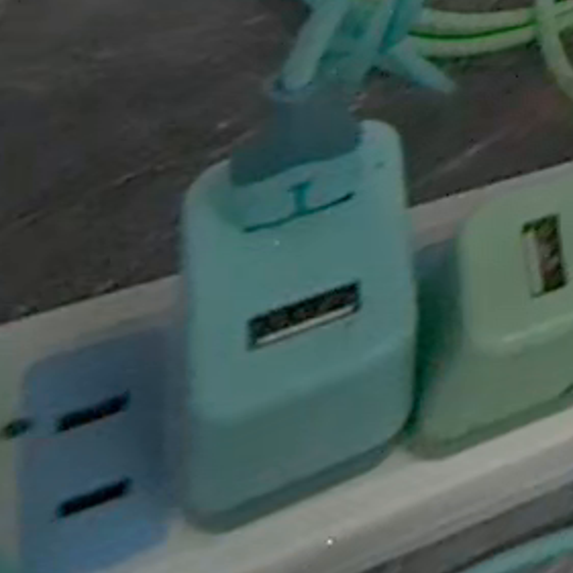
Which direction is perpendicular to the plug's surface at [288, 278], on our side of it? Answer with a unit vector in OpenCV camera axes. [-0.03, -0.36, -0.93]
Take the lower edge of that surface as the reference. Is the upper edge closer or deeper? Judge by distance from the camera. Deeper.
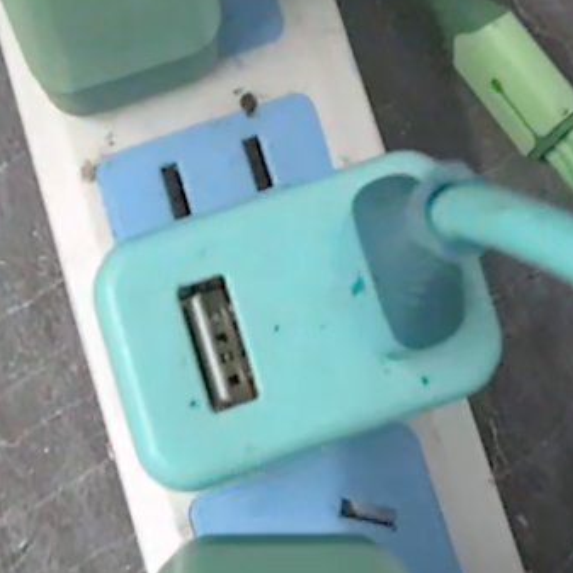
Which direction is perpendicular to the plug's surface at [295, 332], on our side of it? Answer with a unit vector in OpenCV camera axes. [0.04, -0.10, -0.99]
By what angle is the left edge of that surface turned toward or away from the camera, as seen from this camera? 3° toward the camera.
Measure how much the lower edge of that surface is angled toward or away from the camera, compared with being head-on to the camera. 3° toward the camera.
